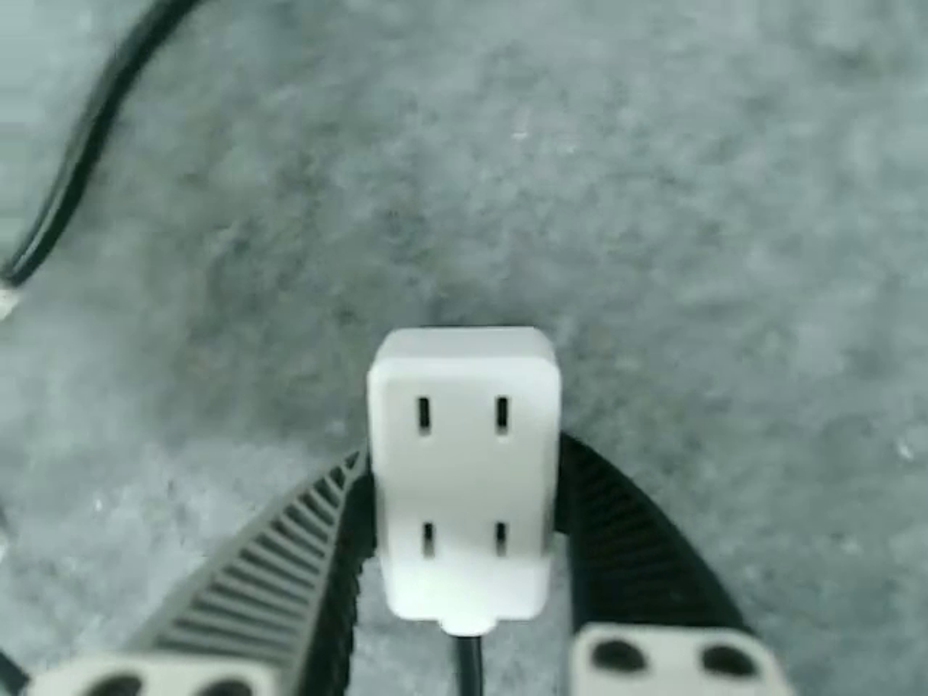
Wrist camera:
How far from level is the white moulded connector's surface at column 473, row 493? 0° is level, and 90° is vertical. 3°
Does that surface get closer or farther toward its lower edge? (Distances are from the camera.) farther
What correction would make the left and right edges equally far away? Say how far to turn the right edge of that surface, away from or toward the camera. turn it 3° away from the camera
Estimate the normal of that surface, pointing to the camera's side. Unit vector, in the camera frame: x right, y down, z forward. [-0.05, 0.33, -0.94]
